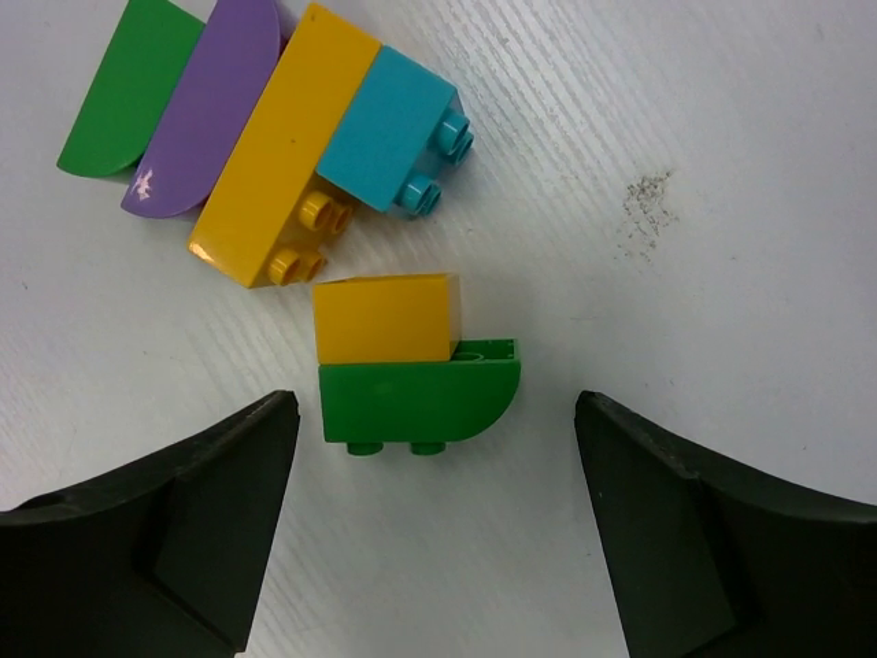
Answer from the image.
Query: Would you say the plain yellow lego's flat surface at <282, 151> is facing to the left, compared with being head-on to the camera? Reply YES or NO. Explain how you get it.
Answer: Normal (right, down, forward): x=-0.12, y=0.14, z=-0.98
Result: YES
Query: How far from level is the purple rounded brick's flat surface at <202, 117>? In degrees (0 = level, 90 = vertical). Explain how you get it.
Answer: Normal (right, down, forward): x=-0.12, y=0.14, z=-0.98
Up: x=-0.12, y=0.13, z=-0.98
Result: 1°
